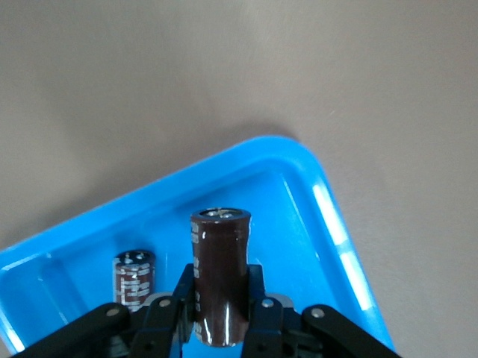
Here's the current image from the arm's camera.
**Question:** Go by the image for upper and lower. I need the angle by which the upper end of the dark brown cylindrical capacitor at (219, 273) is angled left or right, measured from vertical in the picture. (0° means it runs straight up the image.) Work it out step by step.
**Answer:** Ends: upper (219, 208); lower (220, 347)
Result: 1 degree left

